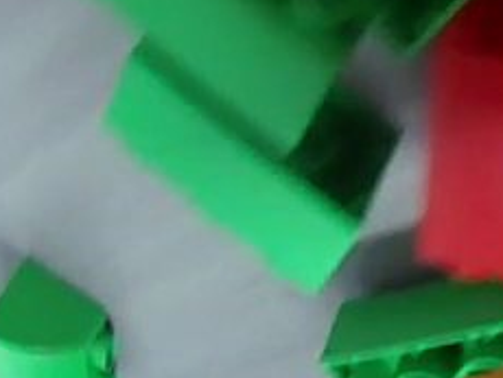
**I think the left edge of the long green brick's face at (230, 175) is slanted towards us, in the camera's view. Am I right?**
No

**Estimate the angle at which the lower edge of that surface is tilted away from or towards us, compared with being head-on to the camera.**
38 degrees away from us

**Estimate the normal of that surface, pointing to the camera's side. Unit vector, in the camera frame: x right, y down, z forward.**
[-0.40, 0.57, -0.72]

